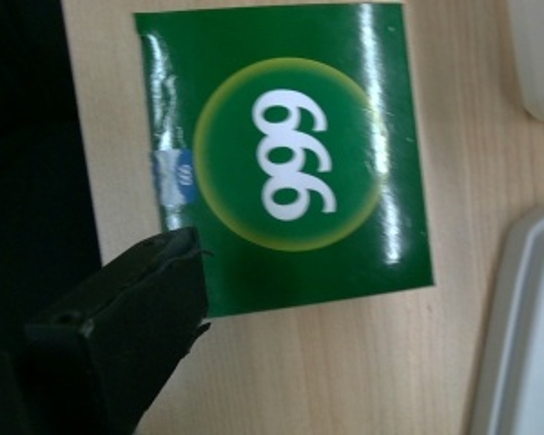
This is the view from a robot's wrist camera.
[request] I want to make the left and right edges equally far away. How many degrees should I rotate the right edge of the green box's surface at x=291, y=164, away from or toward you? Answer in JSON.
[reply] {"turn": "away", "degrees": 4}
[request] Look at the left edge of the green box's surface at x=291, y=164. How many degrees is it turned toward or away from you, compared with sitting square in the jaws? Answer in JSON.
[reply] {"direction": "toward", "degrees": 6}
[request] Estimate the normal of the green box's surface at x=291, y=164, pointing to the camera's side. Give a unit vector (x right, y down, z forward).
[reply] [-0.12, -0.01, -0.99]
